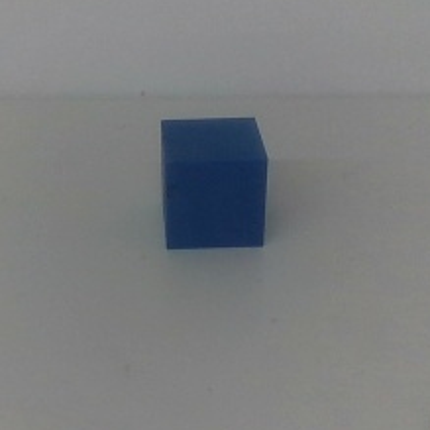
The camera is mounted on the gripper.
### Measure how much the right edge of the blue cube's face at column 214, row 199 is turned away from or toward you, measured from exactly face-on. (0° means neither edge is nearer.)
3° away from me

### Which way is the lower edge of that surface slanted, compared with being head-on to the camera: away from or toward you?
away from me

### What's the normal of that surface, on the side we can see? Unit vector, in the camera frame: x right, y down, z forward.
(0.04, 0.63, -0.78)

